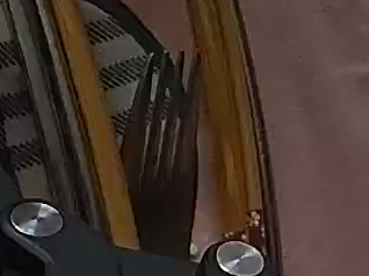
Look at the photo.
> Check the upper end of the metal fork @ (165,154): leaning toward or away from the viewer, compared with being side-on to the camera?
away
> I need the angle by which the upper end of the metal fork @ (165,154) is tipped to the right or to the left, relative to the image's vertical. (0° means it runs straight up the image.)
1° right
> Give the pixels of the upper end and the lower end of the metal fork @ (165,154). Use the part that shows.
(163,49) and (161,259)
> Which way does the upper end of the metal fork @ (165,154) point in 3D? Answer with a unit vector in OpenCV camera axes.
[-0.05, -0.96, 0.27]
